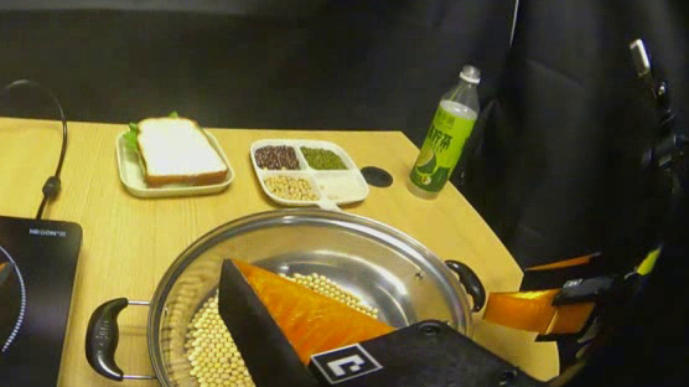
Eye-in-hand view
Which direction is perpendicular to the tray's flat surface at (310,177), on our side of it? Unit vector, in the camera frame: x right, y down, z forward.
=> (0.28, -0.76, -0.59)
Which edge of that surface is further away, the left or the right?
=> Right.
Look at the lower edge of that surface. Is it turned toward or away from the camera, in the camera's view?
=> Toward.
